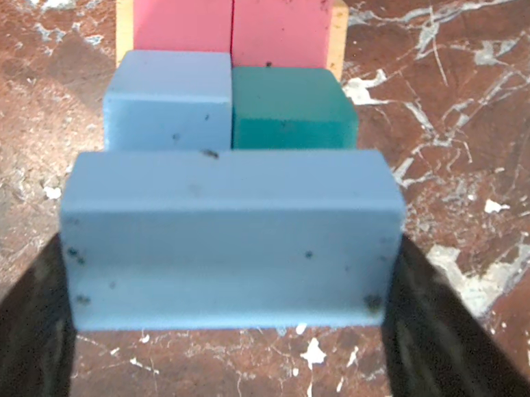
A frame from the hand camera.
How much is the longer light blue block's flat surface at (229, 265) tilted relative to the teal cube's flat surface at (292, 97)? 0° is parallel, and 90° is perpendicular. 89°
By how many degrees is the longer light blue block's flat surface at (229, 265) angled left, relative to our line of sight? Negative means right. -2
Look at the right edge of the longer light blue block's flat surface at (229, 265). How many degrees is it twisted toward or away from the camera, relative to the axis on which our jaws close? 0°
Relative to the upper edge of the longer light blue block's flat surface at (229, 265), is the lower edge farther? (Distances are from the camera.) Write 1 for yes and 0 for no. 1
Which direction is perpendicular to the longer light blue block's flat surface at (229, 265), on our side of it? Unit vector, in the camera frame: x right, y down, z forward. x=0.09, y=0.63, z=-0.77
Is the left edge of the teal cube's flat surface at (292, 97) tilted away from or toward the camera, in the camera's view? toward
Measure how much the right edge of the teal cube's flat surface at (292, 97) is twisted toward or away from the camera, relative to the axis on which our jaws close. away by 3°
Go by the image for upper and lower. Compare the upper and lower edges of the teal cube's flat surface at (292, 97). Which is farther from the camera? upper
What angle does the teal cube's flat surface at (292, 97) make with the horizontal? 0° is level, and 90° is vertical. 86°
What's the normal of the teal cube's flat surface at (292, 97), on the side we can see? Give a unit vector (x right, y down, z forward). x=0.09, y=-0.77, z=-0.64
